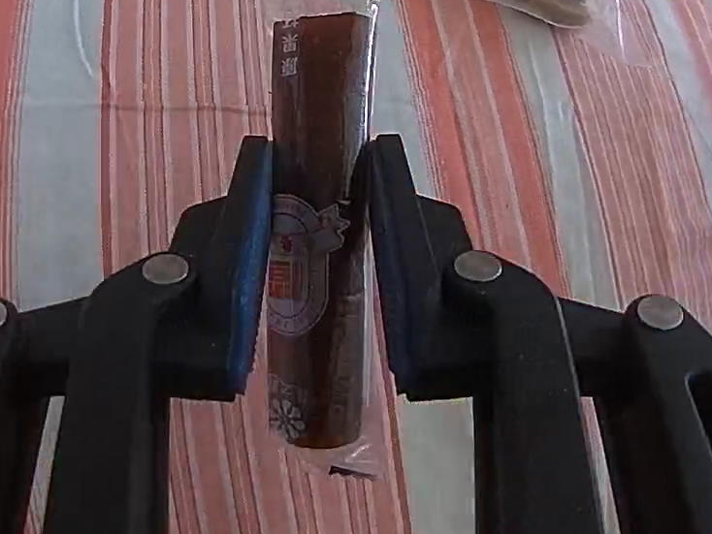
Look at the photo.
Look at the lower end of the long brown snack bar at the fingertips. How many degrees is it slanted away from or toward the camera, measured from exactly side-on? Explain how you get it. Ends: lower <313, 448>; upper <325, 12>
Axis, upper to lower (right, down, forward): (-0.02, 0.99, 0.16)
Result: Away by 7 degrees
